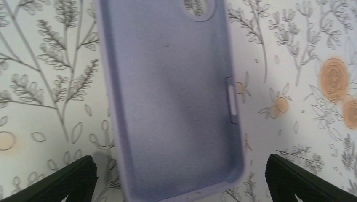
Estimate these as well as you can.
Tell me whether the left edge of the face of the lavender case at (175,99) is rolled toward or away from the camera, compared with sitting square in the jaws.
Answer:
Toward the camera
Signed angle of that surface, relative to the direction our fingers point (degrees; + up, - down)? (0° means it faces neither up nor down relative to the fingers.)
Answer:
23
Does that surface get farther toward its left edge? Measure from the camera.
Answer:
No
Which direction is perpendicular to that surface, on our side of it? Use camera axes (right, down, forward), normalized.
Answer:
(0.30, 0.02, -0.95)
